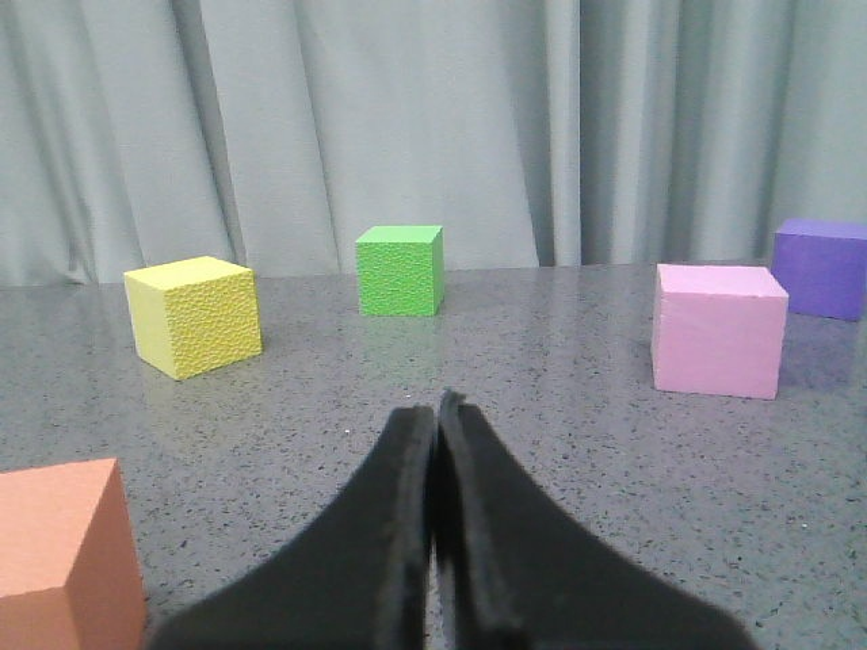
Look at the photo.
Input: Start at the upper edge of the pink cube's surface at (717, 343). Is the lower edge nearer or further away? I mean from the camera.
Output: Further away
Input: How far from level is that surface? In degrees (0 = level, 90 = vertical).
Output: 89 degrees
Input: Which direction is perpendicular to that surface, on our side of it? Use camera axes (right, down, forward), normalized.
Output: [-0.28, 0.33, -0.90]
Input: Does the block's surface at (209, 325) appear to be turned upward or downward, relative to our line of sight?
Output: Down
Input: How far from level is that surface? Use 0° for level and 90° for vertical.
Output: 89 degrees
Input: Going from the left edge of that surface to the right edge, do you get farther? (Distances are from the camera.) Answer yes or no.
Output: Yes
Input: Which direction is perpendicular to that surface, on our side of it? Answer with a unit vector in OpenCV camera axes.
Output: [0.68, 0.22, -0.70]
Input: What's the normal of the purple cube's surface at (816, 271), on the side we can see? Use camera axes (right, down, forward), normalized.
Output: [-0.57, 0.30, -0.77]
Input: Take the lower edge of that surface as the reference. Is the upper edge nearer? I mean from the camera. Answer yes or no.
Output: Yes
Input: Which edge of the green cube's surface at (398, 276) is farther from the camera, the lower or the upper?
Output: Lower
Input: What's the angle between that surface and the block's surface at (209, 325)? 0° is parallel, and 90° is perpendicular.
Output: 50 degrees
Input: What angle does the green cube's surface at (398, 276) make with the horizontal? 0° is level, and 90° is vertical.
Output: 90 degrees
